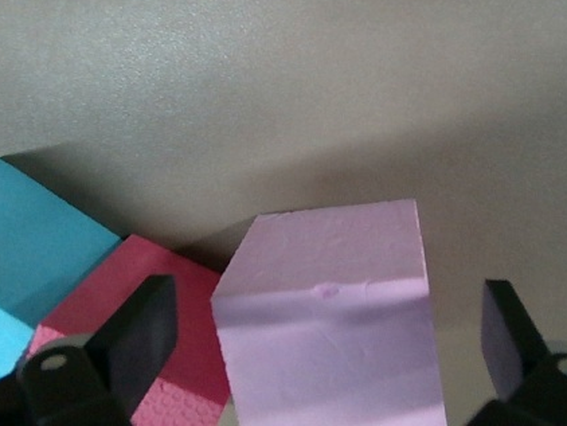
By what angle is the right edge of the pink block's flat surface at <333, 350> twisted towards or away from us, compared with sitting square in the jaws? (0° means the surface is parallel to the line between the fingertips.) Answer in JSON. {"direction": "towards", "degrees": 1}
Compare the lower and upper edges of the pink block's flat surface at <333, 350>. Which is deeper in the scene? the lower edge
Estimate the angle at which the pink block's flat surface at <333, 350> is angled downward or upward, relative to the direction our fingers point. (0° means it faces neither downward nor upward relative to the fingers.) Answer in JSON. {"direction": "down", "degrees": 5}
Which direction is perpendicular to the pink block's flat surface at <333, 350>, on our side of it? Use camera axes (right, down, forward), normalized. [-0.17, 0.37, -0.92]
